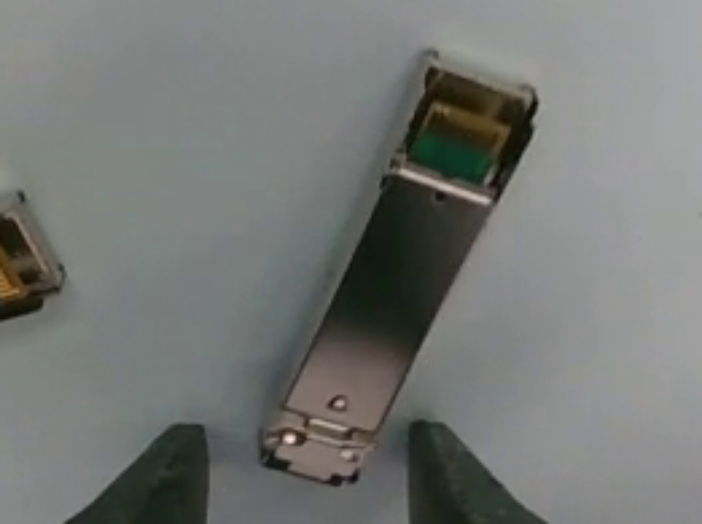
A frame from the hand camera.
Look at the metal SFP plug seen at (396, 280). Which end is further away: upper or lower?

Lower.

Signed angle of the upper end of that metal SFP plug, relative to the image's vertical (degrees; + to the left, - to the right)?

-27

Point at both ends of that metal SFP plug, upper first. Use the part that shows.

(500, 74) and (295, 480)

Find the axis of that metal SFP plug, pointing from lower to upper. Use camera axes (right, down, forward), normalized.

(0.37, -0.80, -0.47)

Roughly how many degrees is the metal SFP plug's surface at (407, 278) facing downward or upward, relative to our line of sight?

Down by 31°.

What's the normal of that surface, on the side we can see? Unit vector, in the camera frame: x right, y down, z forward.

(-0.02, 0.50, -0.87)

